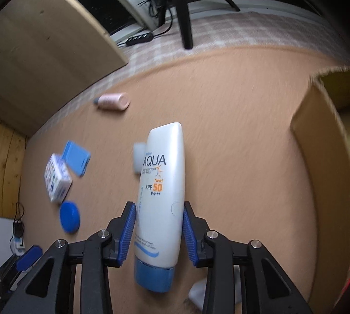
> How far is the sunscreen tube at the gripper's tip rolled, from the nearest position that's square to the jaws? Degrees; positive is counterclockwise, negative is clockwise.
-5
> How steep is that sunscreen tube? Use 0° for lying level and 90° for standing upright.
0°.
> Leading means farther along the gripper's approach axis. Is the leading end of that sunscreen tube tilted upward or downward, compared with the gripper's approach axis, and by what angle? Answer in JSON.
{"direction": "up", "degrees": 65}
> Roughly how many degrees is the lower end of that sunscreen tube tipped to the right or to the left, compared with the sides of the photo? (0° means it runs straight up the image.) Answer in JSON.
{"direction": "left", "degrees": 5}
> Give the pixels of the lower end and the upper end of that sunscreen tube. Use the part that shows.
<152, 291> and <166, 121>
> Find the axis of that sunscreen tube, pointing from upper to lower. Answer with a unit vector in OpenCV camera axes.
[-0.05, 0.97, -0.25]
